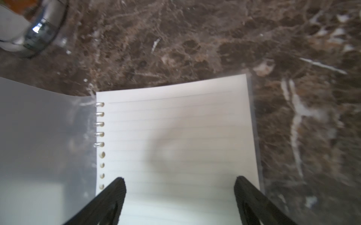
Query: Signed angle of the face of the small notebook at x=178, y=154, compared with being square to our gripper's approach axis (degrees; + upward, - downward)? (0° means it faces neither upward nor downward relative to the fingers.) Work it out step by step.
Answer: Normal (right, down, forward): x=-0.25, y=-0.13, z=-0.96
Fingers: x=0.00, y=-0.45, z=0.89
Result: 34
